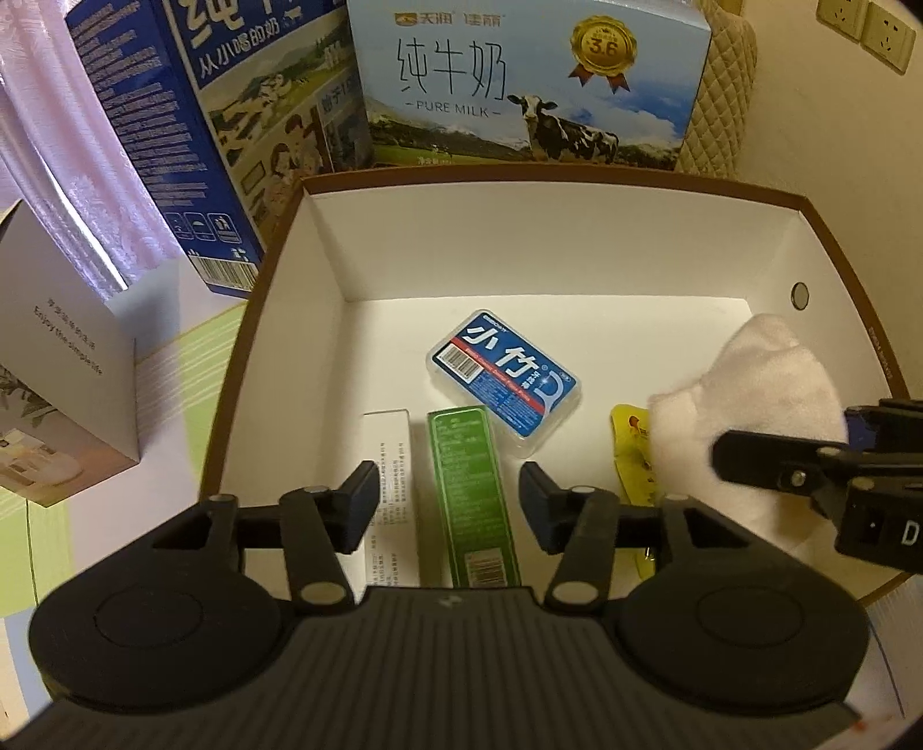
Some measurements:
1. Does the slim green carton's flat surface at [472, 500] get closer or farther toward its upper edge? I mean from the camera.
farther
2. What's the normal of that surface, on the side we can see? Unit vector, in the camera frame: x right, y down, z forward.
[-0.05, -0.49, -0.87]
